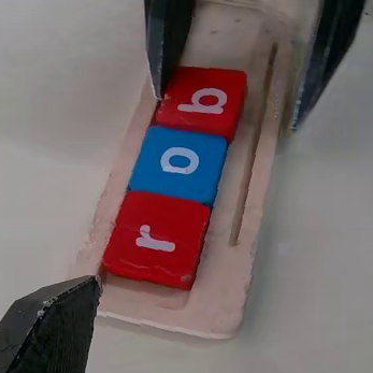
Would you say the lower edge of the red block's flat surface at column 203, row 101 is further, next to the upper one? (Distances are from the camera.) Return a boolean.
False
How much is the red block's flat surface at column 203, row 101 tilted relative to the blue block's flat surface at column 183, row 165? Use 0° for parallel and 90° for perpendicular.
2 degrees.
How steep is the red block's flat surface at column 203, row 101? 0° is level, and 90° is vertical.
1 degree.
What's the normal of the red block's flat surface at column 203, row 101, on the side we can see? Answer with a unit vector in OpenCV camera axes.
x=-0.08, y=-0.56, z=-0.82
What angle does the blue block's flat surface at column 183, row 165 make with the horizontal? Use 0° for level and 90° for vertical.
1 degree.
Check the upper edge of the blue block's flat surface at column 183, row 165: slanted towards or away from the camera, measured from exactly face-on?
Away.
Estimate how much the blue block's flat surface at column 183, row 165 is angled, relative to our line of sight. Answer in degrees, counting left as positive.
4
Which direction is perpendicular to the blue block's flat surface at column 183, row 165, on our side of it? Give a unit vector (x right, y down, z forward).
x=-0.06, y=-0.56, z=-0.82
